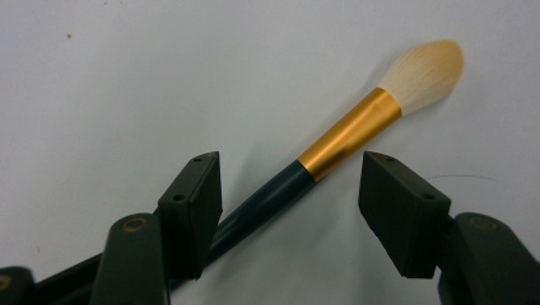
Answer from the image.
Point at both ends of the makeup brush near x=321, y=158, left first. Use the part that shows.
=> x=202, y=254 and x=459, y=46
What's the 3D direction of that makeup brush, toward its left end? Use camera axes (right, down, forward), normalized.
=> x=-0.77, y=0.63, z=0.06
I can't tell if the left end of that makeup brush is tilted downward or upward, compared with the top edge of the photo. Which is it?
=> downward
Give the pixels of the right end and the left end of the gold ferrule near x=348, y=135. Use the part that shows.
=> x=392, y=97 and x=307, y=171
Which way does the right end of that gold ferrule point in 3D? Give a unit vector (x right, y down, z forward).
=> x=0.75, y=-0.66, z=-0.03
